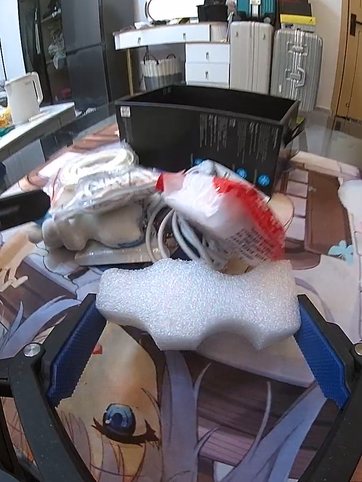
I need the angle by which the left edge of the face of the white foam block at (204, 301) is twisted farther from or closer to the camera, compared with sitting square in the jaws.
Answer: 1° farther from the camera
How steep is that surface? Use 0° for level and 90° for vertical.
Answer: 9°
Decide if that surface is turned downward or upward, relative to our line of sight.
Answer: upward
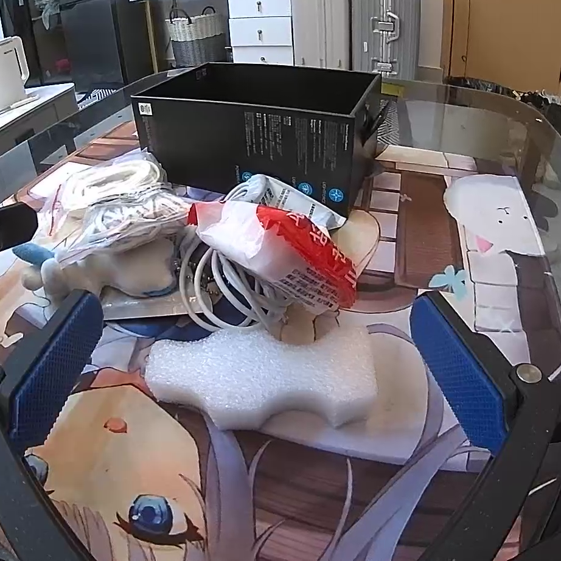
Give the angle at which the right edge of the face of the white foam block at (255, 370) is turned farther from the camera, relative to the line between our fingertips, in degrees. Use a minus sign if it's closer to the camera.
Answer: -4
